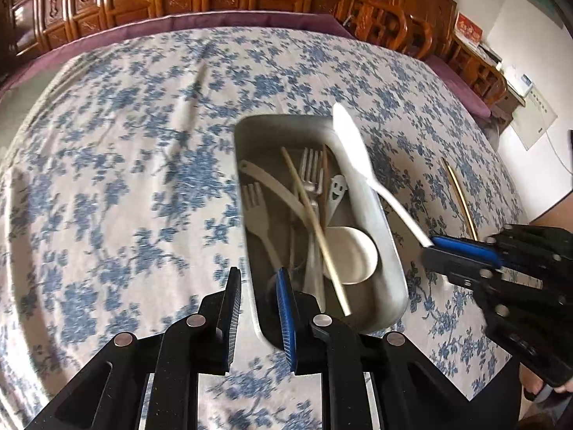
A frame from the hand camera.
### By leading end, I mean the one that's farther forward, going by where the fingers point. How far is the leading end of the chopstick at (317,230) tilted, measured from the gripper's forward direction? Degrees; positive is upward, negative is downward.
40

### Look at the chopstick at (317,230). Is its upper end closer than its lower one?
No.

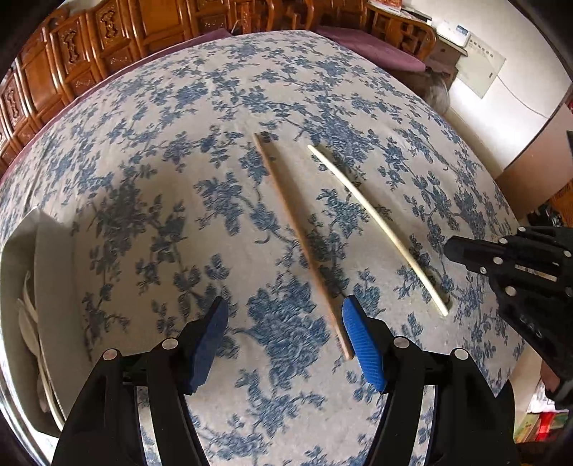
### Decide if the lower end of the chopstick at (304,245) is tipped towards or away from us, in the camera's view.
Towards us.

